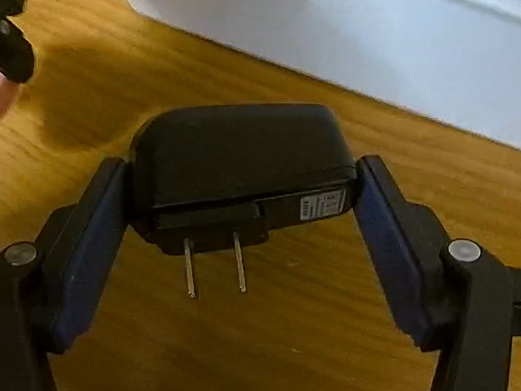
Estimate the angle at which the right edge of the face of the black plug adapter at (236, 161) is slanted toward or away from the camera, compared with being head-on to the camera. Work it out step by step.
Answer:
Normal (right, down, forward): [0.05, -0.47, -0.88]
Result: Away by 1°.
